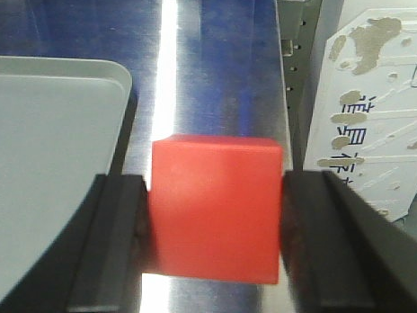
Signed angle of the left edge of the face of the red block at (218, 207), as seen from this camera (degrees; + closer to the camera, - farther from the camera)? -4
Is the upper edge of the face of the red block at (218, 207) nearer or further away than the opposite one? Nearer.
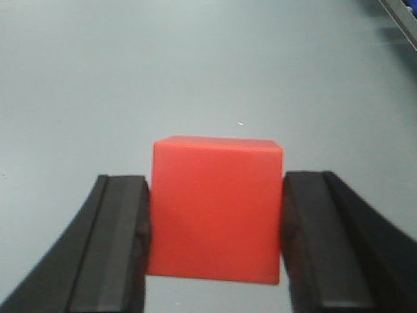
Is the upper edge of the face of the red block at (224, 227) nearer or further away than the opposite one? Nearer.
